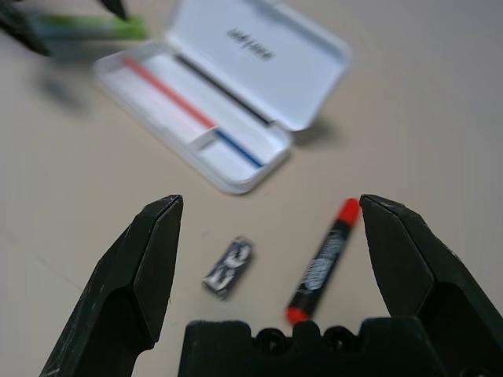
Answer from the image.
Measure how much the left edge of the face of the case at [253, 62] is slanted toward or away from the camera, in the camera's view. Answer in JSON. {"direction": "away", "degrees": 27}
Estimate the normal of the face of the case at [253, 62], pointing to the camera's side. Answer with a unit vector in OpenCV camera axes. (-0.45, 0.21, -0.87)
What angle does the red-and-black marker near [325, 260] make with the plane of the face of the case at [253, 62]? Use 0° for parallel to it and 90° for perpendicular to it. 59 deg
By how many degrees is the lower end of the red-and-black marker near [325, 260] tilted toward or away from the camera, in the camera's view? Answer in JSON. {"direction": "toward", "degrees": 32}
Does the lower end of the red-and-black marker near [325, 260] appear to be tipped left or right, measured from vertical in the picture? Left
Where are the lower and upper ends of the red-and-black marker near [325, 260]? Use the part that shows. [293, 324] and [356, 199]
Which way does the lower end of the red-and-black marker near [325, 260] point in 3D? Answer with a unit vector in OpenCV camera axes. (-0.52, 0.65, -0.56)
